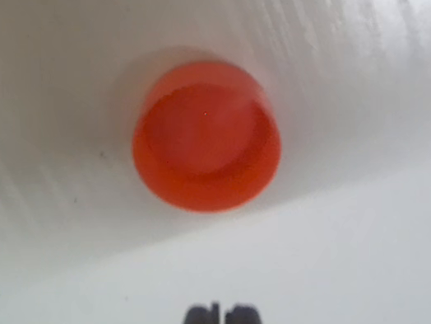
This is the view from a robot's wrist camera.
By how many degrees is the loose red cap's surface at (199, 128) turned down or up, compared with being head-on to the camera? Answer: 35 degrees down
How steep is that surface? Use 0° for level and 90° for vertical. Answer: 1 degree
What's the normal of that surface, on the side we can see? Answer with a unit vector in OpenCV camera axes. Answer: x=0.02, y=0.62, z=-0.78
